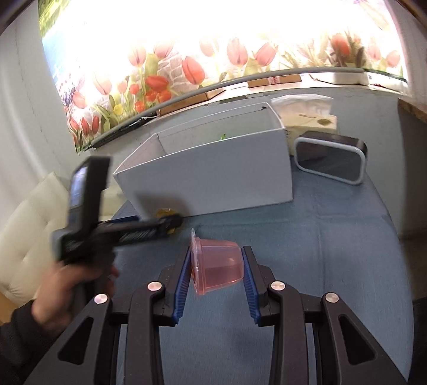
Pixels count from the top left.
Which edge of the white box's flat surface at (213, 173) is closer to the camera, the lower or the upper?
the upper edge

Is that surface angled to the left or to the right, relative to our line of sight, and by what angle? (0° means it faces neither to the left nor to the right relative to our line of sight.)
8° to the left

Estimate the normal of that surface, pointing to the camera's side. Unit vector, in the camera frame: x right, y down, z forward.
x=-0.12, y=0.60, z=-0.79

